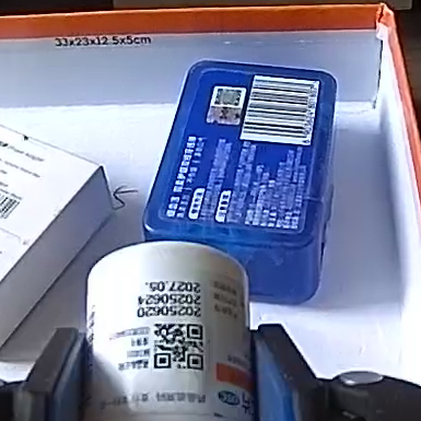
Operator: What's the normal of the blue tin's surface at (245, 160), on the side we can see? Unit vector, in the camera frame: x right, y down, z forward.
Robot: [-0.07, -0.65, -0.76]
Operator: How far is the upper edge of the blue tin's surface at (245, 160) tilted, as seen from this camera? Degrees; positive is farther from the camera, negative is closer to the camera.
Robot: 44
